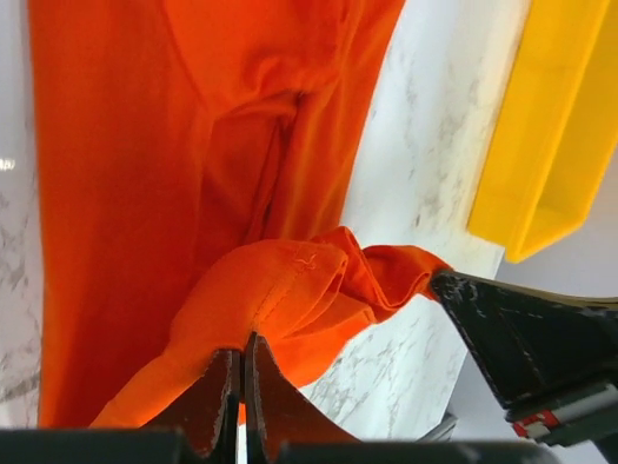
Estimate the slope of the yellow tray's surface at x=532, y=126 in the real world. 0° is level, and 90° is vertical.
80 deg
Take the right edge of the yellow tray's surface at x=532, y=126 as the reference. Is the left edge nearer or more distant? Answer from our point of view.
more distant
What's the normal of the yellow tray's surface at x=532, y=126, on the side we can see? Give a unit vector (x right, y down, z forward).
[-0.78, 0.11, -0.62]
